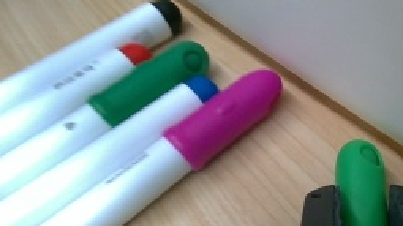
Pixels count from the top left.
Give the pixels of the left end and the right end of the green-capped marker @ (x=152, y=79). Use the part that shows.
(x=99, y=114) and (x=203, y=47)
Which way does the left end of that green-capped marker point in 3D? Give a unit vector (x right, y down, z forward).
(-0.78, 0.60, -0.20)
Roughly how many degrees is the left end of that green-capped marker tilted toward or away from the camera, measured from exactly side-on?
9° toward
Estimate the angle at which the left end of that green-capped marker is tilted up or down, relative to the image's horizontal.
33° down
